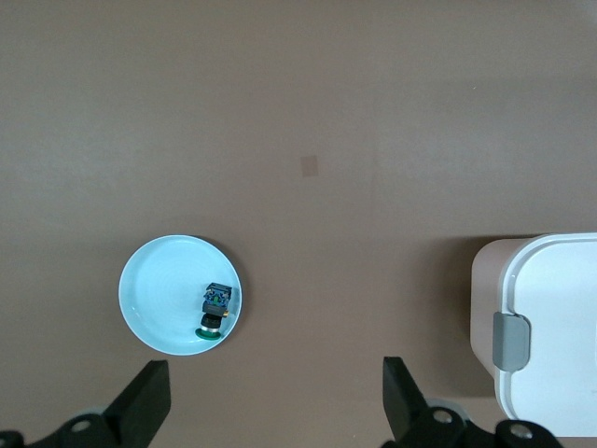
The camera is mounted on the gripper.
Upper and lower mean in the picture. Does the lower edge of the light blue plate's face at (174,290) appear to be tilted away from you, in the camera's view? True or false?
true
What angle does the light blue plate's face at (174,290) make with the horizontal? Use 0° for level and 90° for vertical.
1°
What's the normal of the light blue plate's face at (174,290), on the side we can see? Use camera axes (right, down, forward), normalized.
(0.00, 0.08, -1.00)
